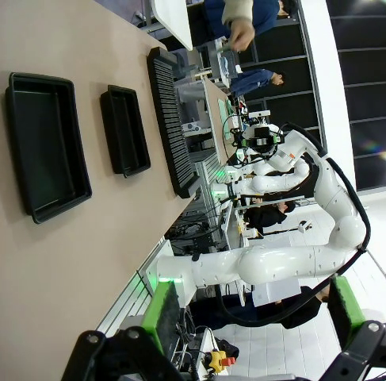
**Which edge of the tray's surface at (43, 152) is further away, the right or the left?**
right

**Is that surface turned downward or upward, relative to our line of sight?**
up

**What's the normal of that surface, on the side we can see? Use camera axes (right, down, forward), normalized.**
[0.95, -0.15, -0.28]

